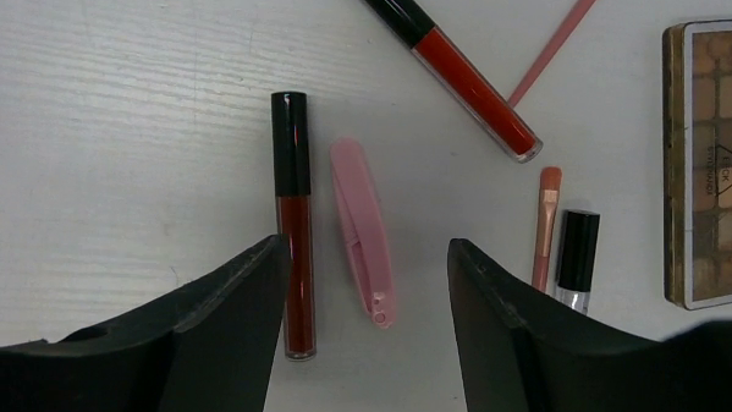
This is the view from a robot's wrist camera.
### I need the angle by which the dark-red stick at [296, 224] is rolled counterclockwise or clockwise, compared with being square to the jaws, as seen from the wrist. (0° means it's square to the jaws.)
3 deg counterclockwise

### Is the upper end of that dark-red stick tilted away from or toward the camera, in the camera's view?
toward

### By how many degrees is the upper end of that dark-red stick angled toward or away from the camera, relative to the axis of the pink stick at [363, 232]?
3 deg toward

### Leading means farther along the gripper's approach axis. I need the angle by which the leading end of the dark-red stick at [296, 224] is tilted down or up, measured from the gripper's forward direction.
49 deg up

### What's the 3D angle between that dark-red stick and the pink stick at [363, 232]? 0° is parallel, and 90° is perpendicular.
10 deg

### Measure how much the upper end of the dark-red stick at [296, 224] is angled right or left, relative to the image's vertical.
4 deg left

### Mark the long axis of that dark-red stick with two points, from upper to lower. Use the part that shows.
[286, 92] and [306, 359]

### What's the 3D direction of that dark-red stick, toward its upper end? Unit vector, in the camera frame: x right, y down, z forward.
[-0.05, -0.98, -0.19]

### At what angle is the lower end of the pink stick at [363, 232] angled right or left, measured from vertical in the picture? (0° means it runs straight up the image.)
13 deg right

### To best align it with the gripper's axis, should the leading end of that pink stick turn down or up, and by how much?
turn it 48 deg down

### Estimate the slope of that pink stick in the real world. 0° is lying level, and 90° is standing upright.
1 deg

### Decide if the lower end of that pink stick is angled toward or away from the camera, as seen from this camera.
away

